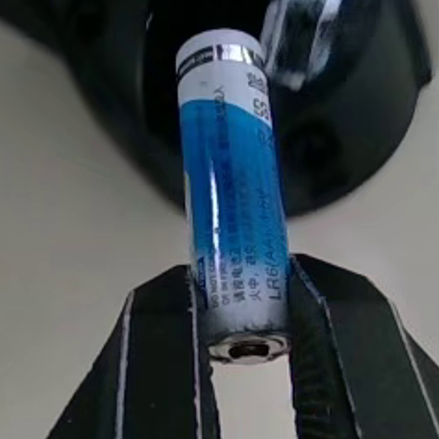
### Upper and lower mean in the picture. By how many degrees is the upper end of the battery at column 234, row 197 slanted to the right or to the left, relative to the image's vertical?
To the left by 5 degrees.

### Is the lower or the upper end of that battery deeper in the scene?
The upper end.

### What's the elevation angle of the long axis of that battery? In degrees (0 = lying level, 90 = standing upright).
17 degrees.

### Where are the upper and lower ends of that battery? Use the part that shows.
column 218, row 29 and column 250, row 362

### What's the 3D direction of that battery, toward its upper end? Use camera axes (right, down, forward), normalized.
[-0.07, -0.89, 0.44]

